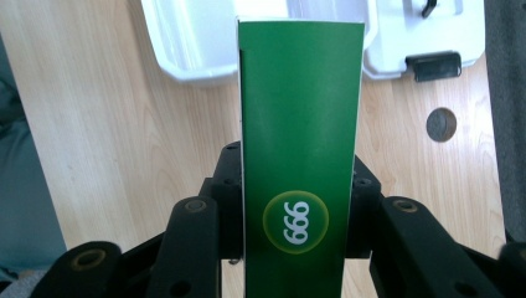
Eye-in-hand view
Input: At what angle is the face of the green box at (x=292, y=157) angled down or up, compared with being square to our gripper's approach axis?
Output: Up by 4 degrees
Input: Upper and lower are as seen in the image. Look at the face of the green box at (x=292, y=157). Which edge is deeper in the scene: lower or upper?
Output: Lower
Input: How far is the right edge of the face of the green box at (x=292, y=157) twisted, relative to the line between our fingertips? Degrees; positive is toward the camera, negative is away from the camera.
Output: 0
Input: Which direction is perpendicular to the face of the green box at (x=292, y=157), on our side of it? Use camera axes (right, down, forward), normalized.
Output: (0.01, 0.24, -0.97)
